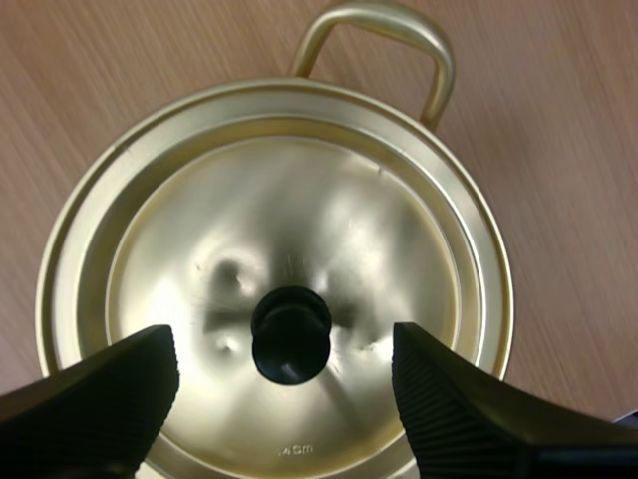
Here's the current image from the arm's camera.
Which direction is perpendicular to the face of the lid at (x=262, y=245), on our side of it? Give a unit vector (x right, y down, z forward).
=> (0.01, 0.03, -1.00)
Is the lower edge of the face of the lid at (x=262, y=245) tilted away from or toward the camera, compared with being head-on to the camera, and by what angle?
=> away by 2°
